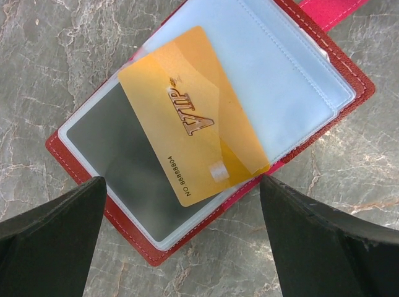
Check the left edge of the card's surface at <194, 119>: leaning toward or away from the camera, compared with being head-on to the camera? Away.
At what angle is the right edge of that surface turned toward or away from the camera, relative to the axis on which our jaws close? 11° toward.
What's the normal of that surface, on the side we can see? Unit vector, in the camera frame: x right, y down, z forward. [-0.14, 0.09, -0.99]
